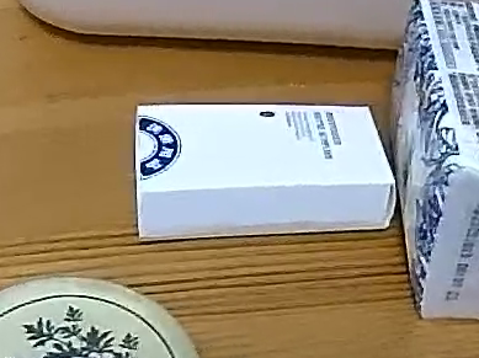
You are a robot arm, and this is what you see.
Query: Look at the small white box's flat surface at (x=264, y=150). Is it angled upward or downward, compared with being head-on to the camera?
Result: upward
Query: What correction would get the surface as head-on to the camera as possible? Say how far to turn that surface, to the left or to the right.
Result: turn it 7° to the left
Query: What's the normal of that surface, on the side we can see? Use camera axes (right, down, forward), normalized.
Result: (0.06, -0.72, -0.69)
